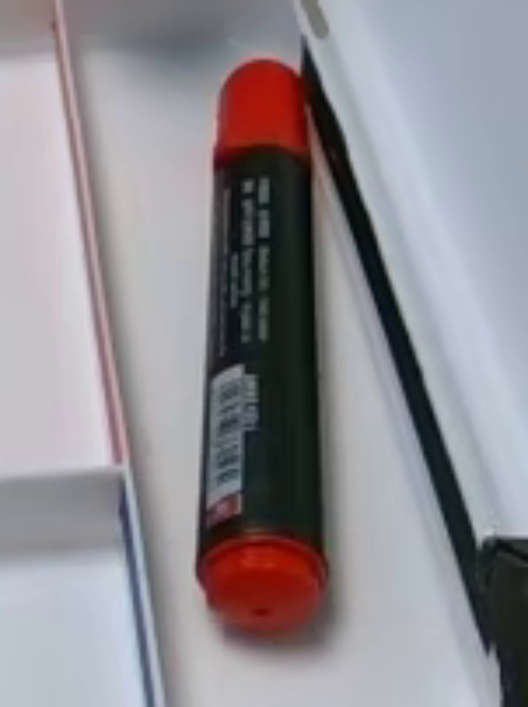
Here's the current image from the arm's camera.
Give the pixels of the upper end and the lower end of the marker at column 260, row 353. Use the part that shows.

column 267, row 60 and column 253, row 634

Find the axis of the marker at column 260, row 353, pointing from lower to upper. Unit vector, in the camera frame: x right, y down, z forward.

(0.01, -0.71, 0.71)

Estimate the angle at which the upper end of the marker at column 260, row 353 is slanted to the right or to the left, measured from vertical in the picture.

Right by 1 degree

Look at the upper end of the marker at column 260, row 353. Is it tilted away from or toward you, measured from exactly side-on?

Away

